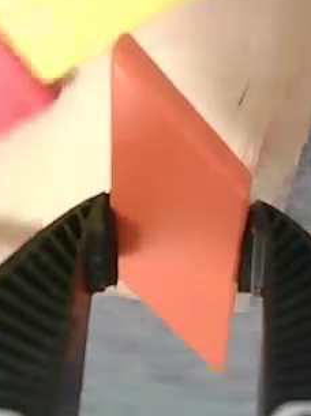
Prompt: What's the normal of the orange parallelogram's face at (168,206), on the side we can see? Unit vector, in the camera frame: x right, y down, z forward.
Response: [-0.31, 0.61, -0.73]

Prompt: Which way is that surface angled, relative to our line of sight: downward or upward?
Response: Downward.

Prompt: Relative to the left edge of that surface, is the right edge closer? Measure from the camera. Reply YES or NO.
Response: YES

